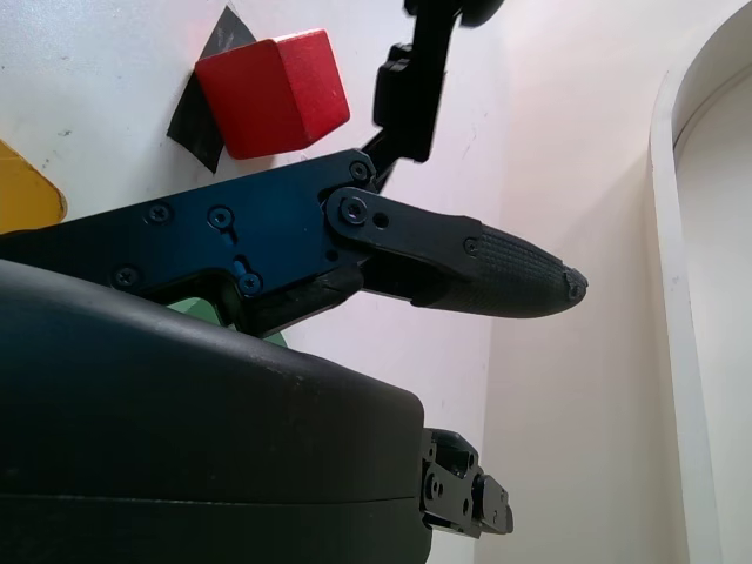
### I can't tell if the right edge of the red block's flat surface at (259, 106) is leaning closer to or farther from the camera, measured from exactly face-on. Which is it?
Closer to the camera

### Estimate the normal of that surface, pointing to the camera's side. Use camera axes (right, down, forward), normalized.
(-0.36, 0.51, -0.78)

